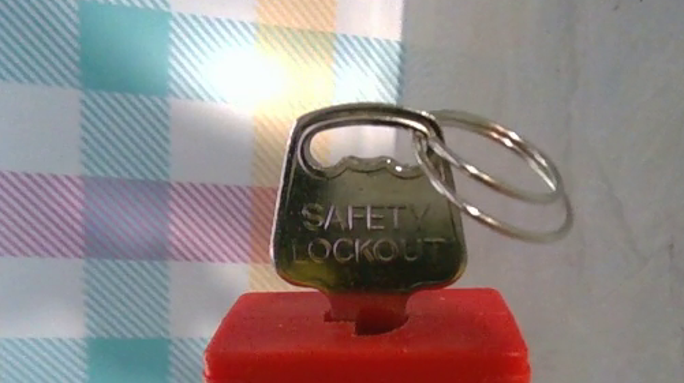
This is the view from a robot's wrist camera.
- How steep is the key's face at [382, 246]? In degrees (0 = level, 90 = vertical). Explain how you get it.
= Normal (right, down, forward): x=-0.30, y=-0.23, z=-0.93
Up: x=-0.98, y=-0.06, z=-0.19
Result: 61 deg
